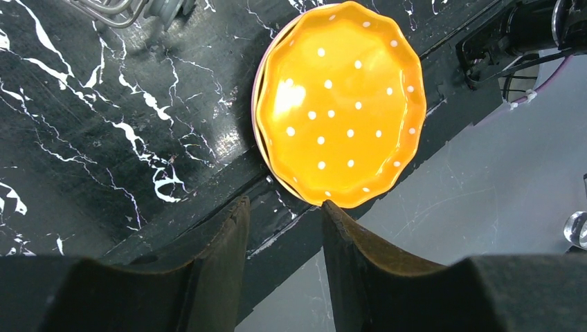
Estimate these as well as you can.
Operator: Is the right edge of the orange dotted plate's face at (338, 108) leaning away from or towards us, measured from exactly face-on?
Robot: Away
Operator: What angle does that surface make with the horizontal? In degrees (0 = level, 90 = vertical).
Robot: 3°
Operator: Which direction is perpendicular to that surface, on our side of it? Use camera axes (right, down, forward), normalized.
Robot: x=0.42, y=0.17, z=-0.89
